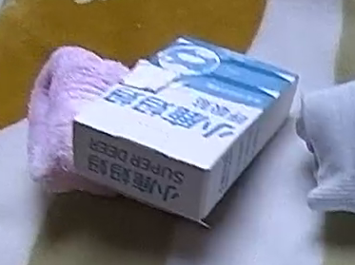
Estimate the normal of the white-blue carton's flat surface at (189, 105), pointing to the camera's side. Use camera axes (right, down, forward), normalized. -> x=0.06, y=-0.80, z=-0.60
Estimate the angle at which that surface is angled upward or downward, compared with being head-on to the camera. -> 55° up
